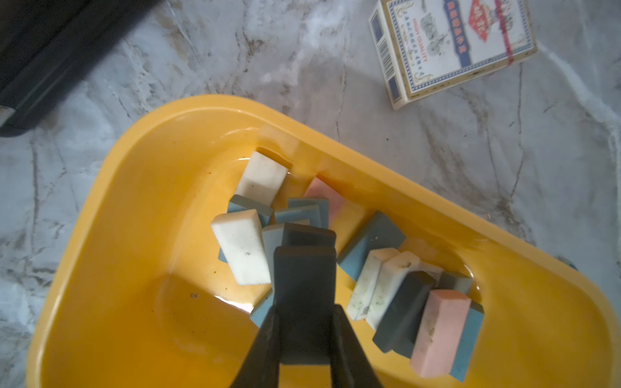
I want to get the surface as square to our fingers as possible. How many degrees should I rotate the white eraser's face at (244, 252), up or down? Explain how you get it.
Normal (right, down, forward): [-0.09, 0.42, -0.90]
Fingers: [-0.01, -0.45, 0.89]
Result: Turn it down by 2 degrees
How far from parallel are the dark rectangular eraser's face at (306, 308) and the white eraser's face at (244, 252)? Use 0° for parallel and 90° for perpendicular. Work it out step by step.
Normal (right, down, forward): [0.03, 0.14, -0.99]
Other normal: [-0.09, 0.42, -0.90]
Result: 18 degrees
